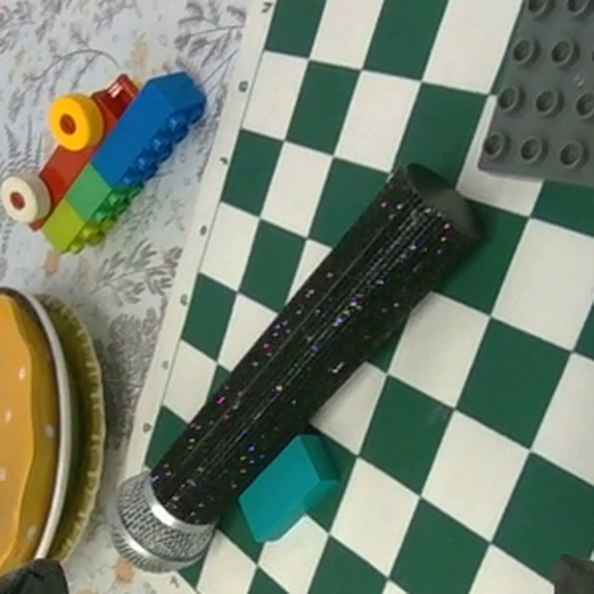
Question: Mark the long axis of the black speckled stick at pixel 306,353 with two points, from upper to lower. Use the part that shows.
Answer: 451,188 and 167,511

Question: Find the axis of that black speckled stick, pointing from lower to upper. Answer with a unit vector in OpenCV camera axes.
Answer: x=0.57, y=-0.68, z=-0.45

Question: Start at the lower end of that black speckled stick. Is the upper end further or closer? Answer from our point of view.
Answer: Closer.

